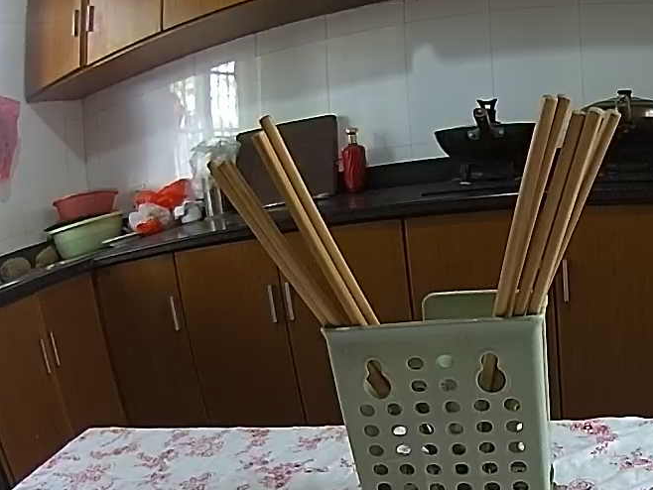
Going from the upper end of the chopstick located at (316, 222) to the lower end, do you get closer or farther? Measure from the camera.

farther

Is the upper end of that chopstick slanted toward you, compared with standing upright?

yes

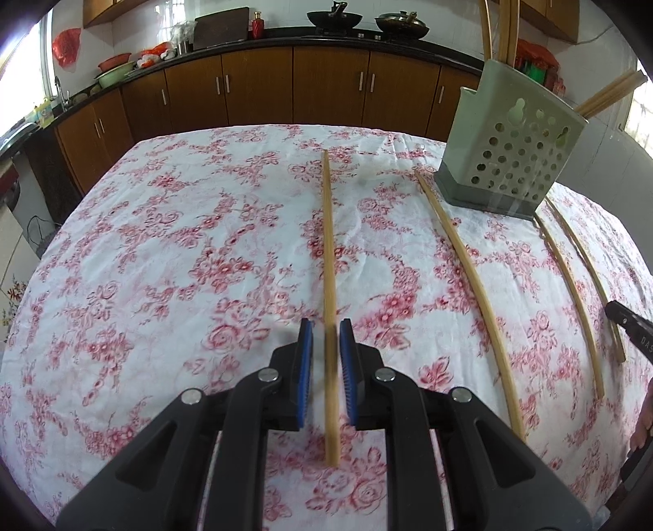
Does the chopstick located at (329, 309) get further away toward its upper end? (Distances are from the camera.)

yes

